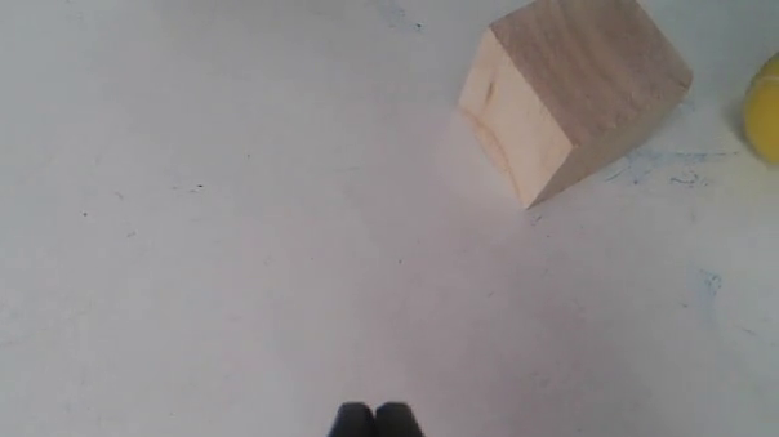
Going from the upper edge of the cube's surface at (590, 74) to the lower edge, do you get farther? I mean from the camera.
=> no
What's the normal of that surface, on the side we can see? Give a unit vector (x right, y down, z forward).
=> [0.07, -0.35, -0.93]
